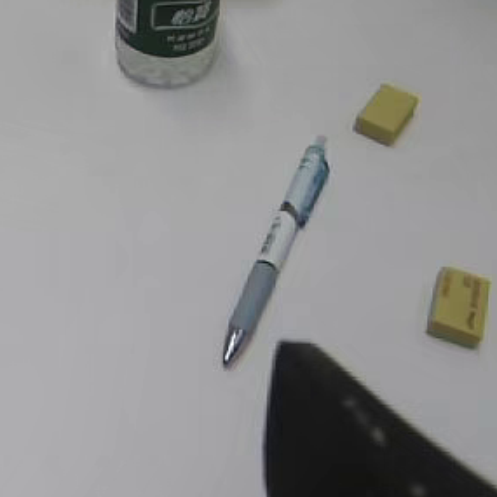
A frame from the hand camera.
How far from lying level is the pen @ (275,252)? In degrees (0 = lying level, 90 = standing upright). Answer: 0 deg
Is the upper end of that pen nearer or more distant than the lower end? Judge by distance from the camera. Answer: More distant
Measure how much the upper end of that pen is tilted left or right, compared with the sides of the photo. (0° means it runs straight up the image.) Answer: Right by 25 deg
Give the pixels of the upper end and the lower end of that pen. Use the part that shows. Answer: (327,138) and (223,364)
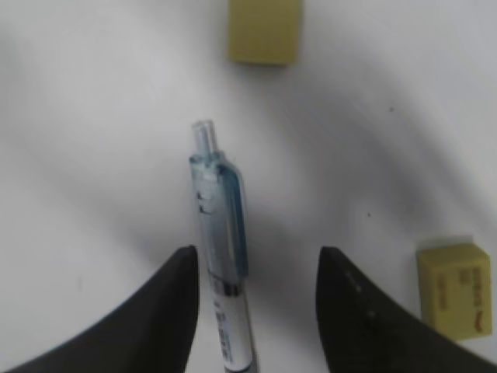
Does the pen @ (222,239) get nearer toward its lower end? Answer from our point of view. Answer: No
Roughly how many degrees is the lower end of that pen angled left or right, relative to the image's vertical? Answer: Right by 8 deg
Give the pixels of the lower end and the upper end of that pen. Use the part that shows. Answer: (240,372) and (206,120)
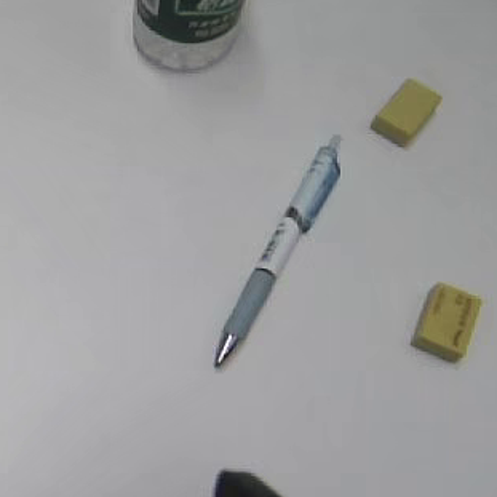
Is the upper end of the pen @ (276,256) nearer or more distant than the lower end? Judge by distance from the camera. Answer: More distant
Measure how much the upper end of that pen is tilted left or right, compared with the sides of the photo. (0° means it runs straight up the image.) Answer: Right by 29 deg
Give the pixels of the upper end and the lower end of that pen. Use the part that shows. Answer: (342,138) and (215,366)
